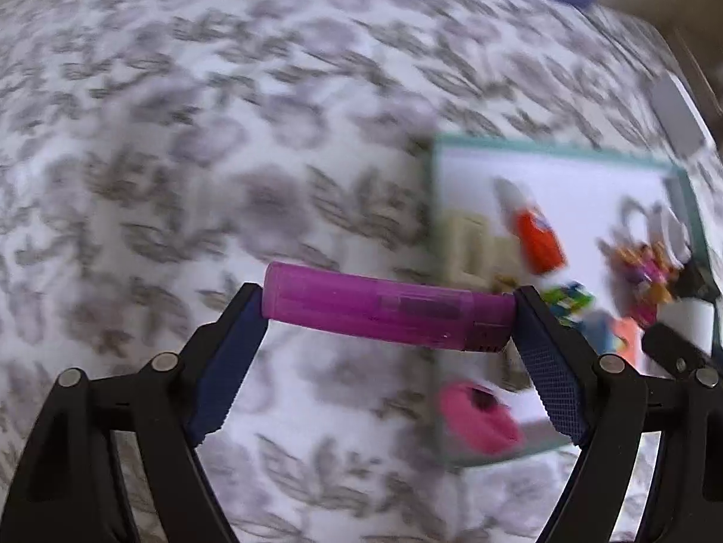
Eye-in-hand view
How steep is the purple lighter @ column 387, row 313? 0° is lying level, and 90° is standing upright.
3 degrees

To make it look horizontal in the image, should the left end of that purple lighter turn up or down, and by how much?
turn it 8 degrees down

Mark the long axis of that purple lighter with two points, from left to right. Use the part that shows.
column 261, row 289 and column 514, row 326

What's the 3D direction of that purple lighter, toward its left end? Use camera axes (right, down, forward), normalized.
(-0.99, -0.16, 0.03)

